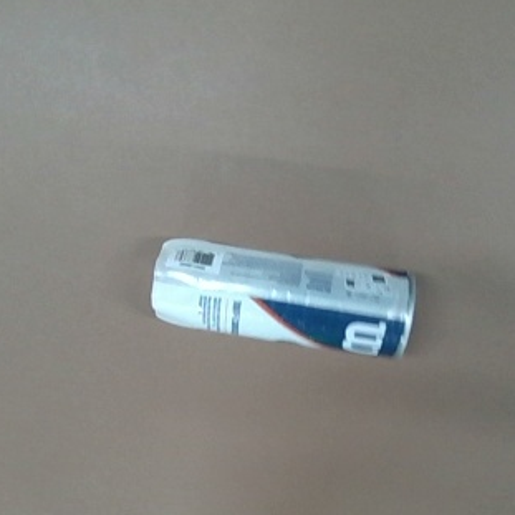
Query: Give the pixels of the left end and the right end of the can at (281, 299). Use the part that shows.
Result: (153, 276) and (411, 322)
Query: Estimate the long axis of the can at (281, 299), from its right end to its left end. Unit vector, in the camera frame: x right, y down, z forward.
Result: x=-0.98, y=-0.17, z=0.02
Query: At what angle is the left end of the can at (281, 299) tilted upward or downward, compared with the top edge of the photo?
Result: up by 10 deg
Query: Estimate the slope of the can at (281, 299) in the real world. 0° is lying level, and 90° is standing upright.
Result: 1 deg
